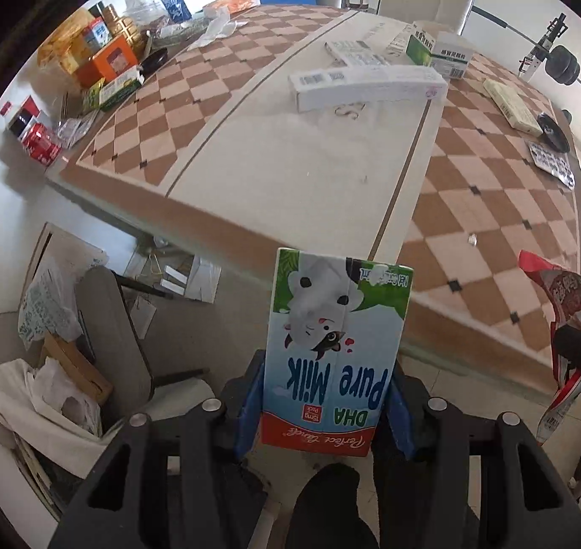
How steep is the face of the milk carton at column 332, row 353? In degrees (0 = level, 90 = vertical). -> 15°
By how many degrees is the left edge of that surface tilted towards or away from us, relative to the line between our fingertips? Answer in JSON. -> {"direction": "away", "degrees": 4}
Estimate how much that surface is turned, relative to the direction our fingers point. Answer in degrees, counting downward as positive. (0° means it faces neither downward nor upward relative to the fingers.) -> -13
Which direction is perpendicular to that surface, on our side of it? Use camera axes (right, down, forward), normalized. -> [-0.18, -0.01, -0.98]
